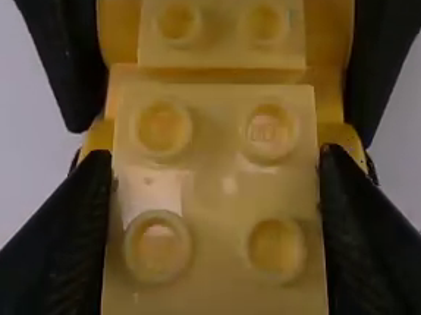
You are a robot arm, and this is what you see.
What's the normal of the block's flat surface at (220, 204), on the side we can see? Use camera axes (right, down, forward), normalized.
x=-0.05, y=-0.16, z=-0.99

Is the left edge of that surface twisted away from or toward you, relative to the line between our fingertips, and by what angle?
2 deg away from me

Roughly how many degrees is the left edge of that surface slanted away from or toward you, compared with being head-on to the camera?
2 deg away from me

